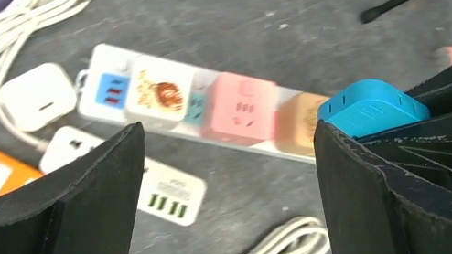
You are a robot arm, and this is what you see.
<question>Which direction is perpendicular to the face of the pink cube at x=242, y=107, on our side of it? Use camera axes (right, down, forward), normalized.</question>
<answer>[0.24, -0.17, -0.96]</answer>
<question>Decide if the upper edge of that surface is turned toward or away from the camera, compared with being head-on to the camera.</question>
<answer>Away.</answer>
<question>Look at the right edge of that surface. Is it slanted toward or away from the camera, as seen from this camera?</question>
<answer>Away.</answer>
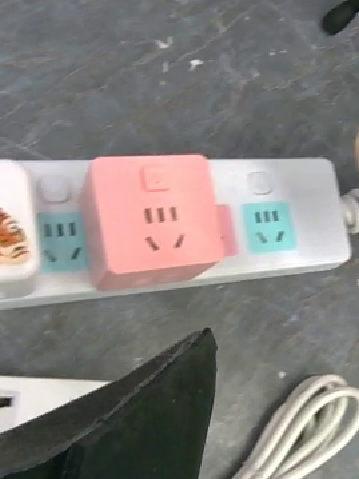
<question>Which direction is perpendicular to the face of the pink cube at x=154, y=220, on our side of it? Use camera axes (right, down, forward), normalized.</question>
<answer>[0.24, -0.23, -0.94]</answer>
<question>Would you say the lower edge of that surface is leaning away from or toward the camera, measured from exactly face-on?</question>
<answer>Toward.</answer>
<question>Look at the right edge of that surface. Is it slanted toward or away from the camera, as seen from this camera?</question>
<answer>Away.</answer>
